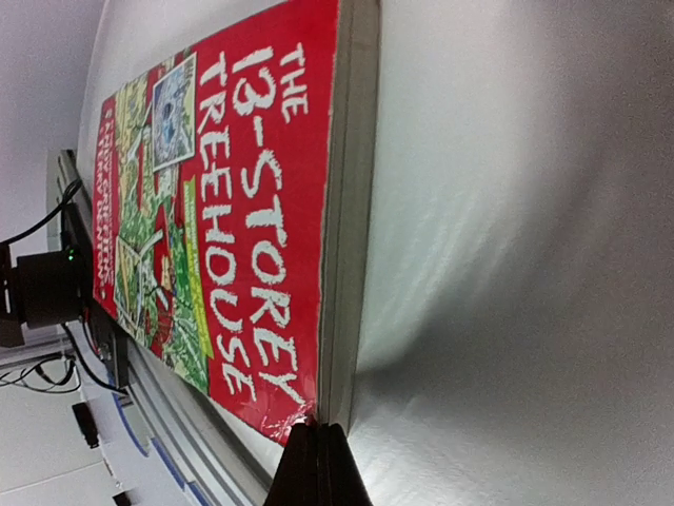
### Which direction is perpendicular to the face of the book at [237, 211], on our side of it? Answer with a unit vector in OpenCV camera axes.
[-0.61, 0.09, -0.78]

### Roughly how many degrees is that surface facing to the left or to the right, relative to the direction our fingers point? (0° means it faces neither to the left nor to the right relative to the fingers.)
To the left by 41 deg

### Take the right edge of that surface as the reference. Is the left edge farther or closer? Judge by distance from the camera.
Farther

